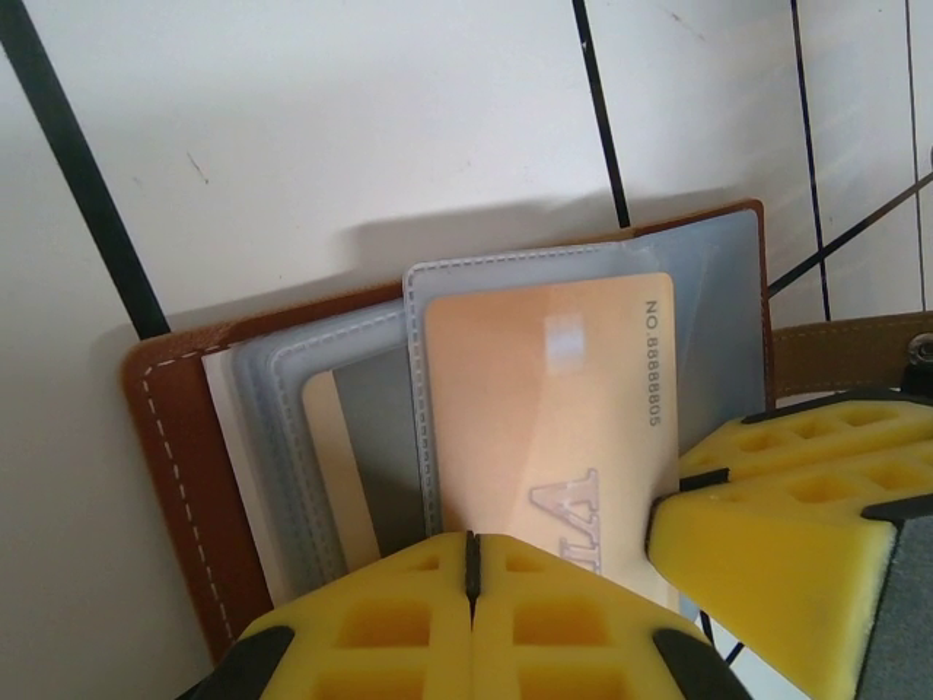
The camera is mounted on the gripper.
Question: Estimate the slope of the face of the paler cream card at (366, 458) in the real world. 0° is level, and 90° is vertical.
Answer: 2°

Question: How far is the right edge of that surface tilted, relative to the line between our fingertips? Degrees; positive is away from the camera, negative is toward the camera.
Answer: 35

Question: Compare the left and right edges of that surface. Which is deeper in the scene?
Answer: Right

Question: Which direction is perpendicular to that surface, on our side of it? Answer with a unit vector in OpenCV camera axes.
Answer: [0.57, 0.06, -0.82]

